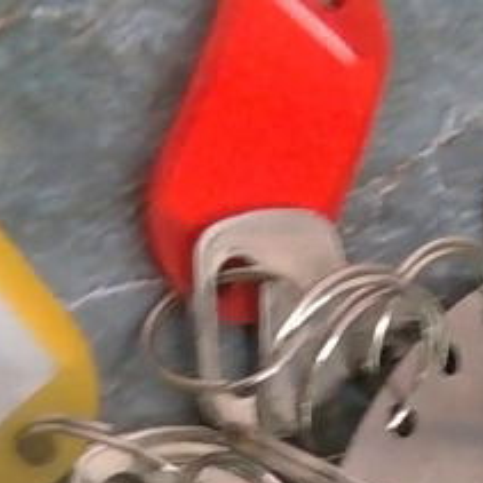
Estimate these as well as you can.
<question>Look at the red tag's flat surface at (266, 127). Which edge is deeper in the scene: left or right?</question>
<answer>right</answer>
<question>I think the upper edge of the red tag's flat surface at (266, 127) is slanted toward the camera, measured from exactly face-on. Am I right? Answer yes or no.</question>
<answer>no</answer>
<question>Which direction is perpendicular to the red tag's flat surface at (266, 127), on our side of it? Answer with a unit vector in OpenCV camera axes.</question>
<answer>(0.52, -0.24, -0.82)</answer>
